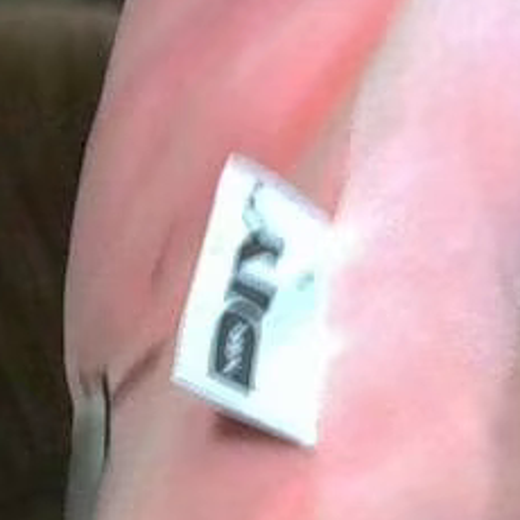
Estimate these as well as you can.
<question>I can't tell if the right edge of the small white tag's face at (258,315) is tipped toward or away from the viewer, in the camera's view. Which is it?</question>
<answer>Away.</answer>
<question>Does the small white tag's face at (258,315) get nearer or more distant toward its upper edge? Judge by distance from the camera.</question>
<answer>More distant.</answer>
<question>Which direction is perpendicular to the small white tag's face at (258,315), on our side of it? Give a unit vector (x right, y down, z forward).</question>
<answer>x=0.50, y=-0.37, z=-0.78</answer>
